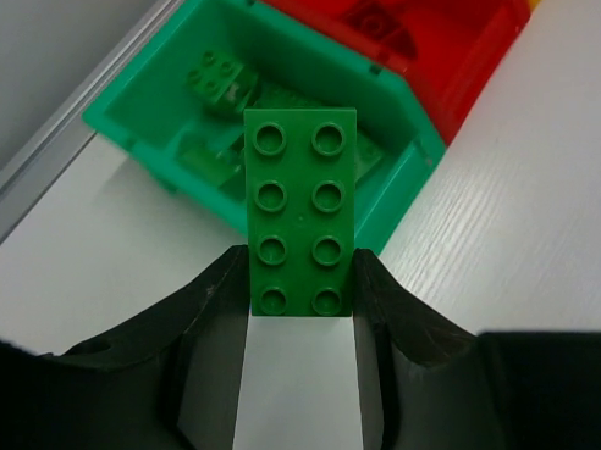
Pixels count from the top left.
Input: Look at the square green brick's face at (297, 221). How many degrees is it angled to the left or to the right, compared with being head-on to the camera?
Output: left by 2 deg
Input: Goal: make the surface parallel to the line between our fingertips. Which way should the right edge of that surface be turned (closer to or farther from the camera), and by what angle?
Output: 0 deg
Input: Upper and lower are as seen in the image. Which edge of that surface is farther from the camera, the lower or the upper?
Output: lower
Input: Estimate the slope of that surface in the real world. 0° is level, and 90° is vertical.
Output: 26 deg
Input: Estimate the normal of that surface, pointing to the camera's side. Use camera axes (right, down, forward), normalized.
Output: x=-0.04, y=0.19, z=-0.98
